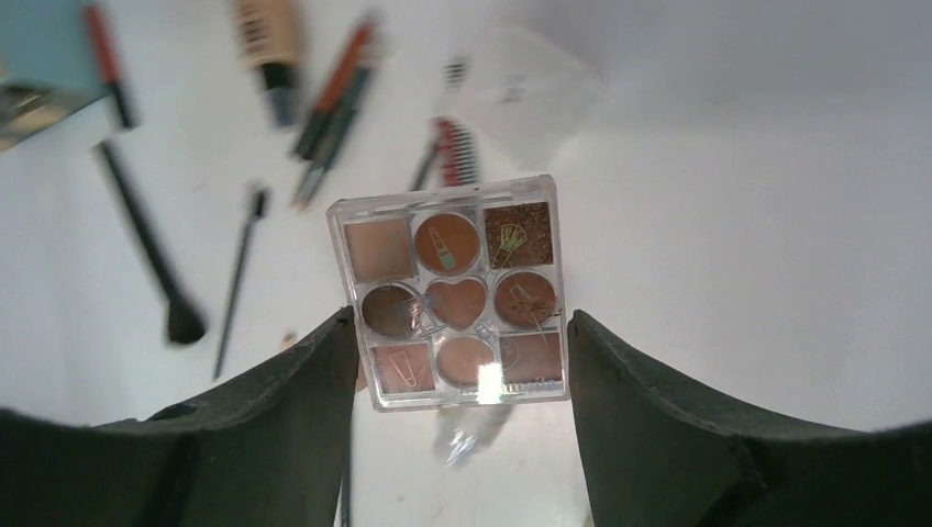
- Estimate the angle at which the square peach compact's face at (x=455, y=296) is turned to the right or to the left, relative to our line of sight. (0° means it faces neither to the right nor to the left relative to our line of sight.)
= Left by 5°.
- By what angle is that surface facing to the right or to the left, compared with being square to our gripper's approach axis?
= Left by 4°.
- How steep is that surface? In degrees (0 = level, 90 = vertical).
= 20°.
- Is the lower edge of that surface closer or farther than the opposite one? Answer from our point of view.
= Farther.
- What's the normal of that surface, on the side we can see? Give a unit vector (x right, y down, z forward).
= (-0.06, 0.31, -0.95)
